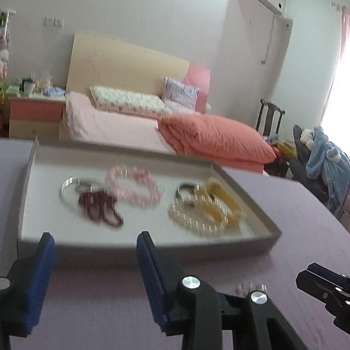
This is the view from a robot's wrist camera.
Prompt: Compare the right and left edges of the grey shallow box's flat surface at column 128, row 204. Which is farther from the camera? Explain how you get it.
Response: Normal (right, down, forward): x=0.35, y=-0.83, z=-0.43
Result: the right edge

